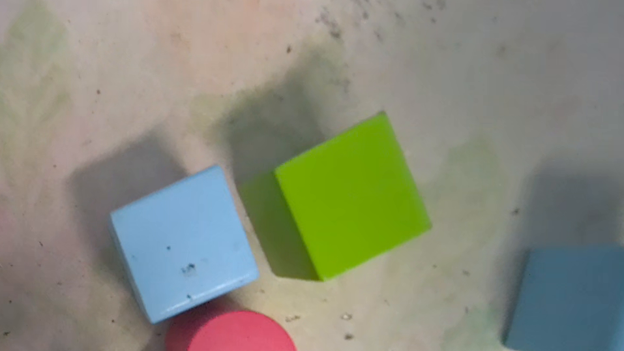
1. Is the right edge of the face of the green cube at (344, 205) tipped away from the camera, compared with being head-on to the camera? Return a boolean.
True
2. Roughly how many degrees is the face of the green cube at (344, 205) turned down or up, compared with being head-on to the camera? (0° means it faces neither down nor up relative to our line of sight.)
7° up.
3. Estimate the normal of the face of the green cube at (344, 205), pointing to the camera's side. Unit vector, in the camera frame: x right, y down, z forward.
(0.39, -0.16, -0.91)
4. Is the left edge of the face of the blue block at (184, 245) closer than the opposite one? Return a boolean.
True
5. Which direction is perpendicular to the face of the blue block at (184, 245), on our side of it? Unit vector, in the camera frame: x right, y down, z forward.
(0.44, -0.16, -0.88)
